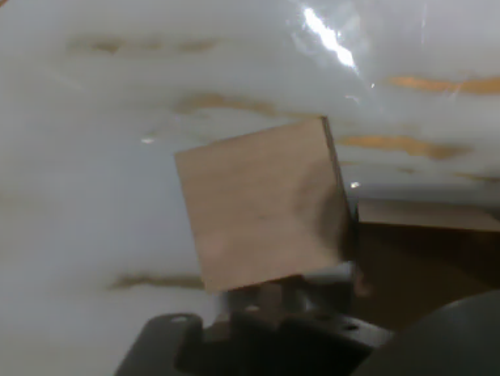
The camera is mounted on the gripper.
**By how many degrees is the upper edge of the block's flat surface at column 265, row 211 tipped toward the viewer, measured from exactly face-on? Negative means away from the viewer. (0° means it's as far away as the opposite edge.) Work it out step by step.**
Normal (right, down, forward): (-0.17, 0.12, -0.98)
Result: 9

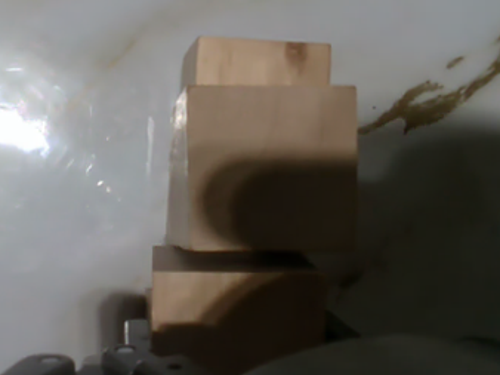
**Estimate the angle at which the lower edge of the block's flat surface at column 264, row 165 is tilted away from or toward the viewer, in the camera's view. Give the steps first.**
Normal (right, down, forward): (0.26, 0.04, -0.96)
Result: Away by 1 degree

